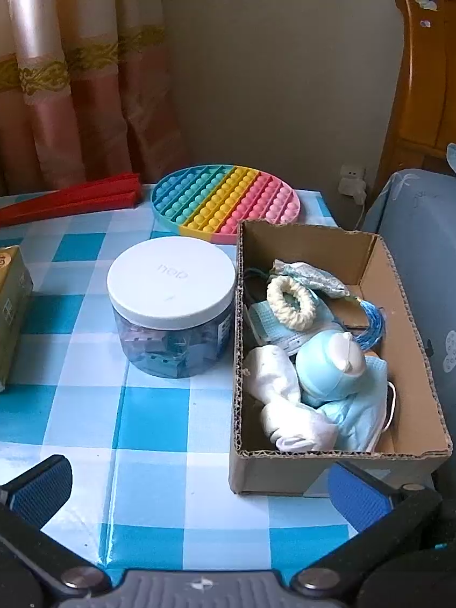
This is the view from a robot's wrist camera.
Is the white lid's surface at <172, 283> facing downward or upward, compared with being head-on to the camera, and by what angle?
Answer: 48 degrees up
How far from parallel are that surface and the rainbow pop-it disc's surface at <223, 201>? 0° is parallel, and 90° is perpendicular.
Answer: 1 degree
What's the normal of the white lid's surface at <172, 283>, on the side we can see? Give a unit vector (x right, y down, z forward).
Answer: (0.04, -0.70, -0.71)
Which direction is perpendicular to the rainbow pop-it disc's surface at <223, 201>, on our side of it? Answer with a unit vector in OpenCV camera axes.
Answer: (0.06, -0.71, -0.70)
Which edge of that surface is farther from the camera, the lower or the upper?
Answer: upper
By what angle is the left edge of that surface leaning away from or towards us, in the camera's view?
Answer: 6 degrees towards
